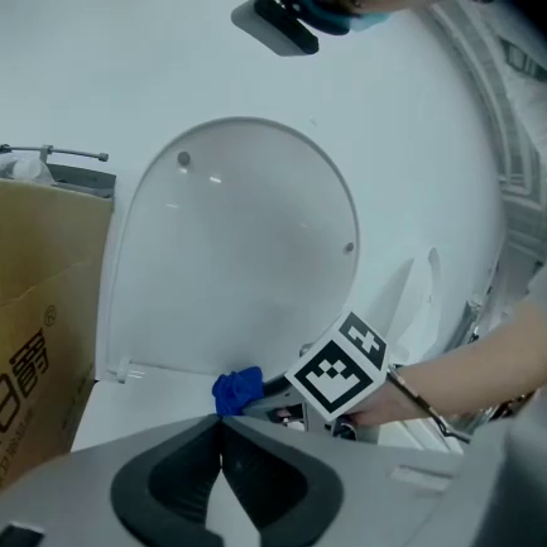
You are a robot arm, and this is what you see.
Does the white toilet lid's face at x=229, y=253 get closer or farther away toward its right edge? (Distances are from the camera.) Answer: farther away
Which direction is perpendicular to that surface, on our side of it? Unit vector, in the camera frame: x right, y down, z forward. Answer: [0.46, 0.19, -0.87]
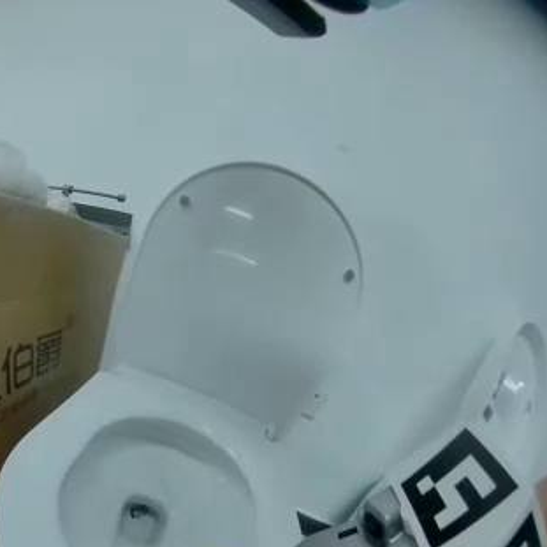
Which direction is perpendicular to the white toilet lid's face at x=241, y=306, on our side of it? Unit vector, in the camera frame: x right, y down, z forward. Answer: [0.20, -0.10, -0.97]
